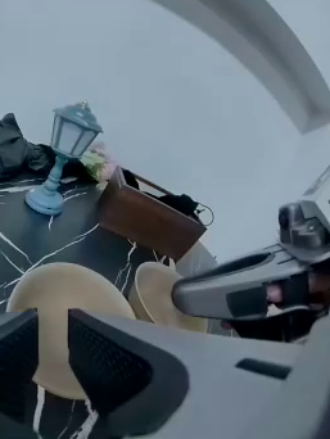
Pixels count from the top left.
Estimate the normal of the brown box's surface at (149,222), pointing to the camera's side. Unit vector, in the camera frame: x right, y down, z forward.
(0.26, 0.51, -0.82)
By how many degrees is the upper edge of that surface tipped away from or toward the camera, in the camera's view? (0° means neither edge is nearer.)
toward the camera by 32°
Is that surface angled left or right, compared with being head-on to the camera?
right
